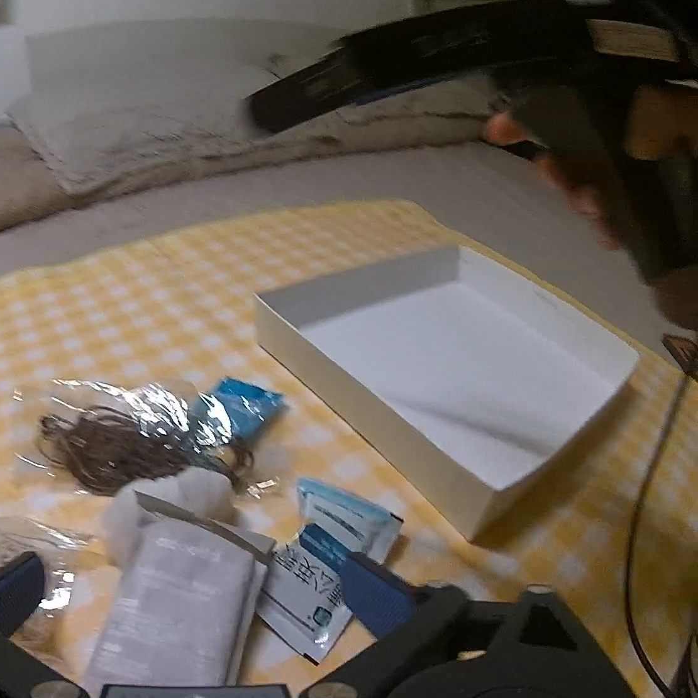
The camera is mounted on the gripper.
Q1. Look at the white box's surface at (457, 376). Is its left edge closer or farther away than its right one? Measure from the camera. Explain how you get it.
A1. Normal (right, down, forward): [0.13, -0.82, -0.56]
Result: Closer

